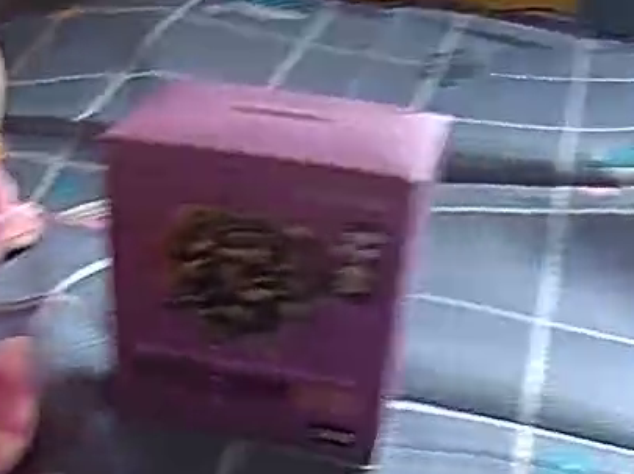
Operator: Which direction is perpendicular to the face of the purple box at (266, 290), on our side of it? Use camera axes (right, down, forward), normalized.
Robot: [-0.24, 0.44, -0.87]
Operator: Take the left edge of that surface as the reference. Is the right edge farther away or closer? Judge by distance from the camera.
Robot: Closer
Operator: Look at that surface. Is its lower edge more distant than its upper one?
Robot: Yes
